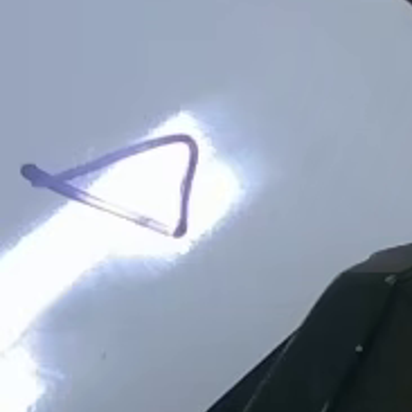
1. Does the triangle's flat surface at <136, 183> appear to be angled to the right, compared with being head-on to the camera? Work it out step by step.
Normal (right, down, forward): (0.23, -0.47, -0.85)
Result: yes
